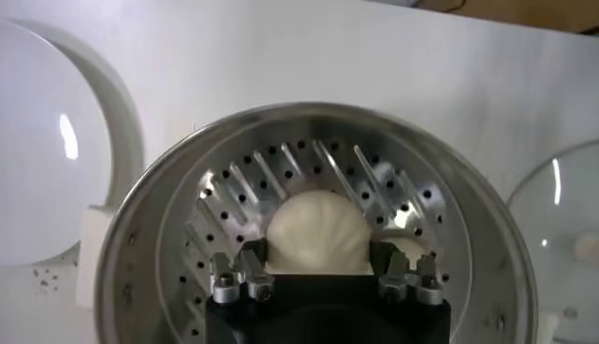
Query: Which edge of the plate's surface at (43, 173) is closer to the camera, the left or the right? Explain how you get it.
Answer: Normal (right, down, forward): x=-0.09, y=0.14, z=-0.99
Result: The right edge
